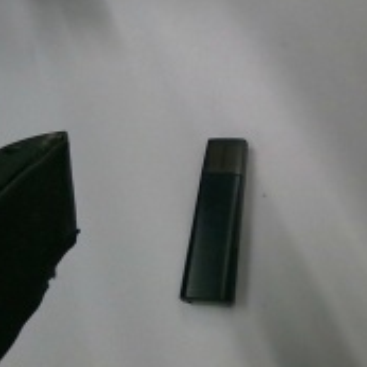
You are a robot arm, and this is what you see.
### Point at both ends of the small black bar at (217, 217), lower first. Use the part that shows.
(205, 304) and (229, 137)

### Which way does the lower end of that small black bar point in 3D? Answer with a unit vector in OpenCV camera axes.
[-0.17, 0.90, -0.40]

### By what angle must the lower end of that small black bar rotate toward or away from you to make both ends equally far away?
Turn it away from me by 21°

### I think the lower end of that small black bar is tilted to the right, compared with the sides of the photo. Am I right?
No

